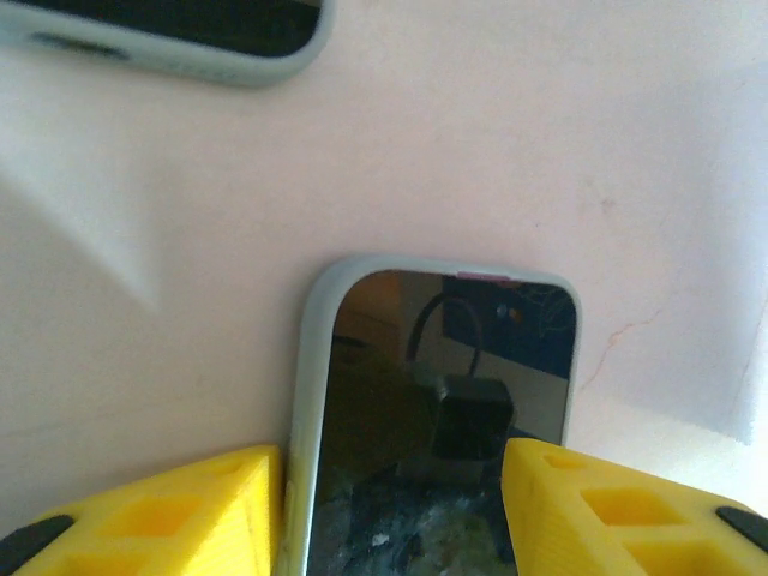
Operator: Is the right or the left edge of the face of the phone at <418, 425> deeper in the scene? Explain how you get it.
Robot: Normal (right, down, forward): x=0.49, y=0.12, z=-0.86
Result: the right edge
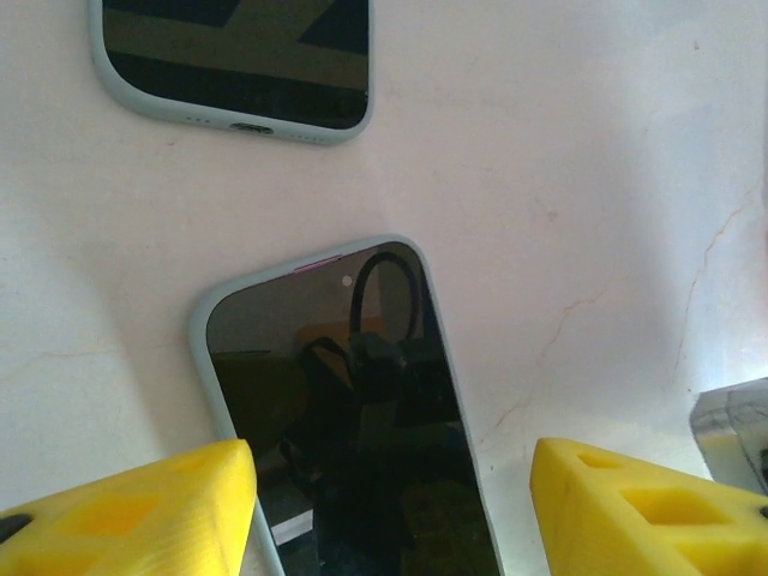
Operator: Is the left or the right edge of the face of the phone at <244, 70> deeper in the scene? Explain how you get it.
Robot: Normal (right, down, forward): x=0.54, y=0.01, z=-0.84
Result: the right edge
